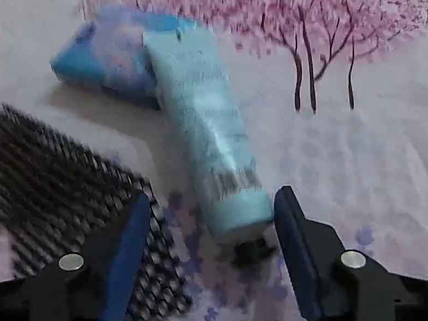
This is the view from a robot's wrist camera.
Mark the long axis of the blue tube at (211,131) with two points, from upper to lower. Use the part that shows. (170,22) and (252,240)
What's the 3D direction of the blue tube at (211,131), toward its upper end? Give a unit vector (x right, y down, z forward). (-0.31, -0.86, 0.40)
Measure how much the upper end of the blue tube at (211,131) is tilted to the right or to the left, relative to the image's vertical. 21 degrees to the left
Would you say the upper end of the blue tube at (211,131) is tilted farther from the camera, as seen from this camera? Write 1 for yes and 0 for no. 1
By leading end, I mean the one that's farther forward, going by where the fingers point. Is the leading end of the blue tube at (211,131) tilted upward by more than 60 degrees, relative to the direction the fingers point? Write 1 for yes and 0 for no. 0
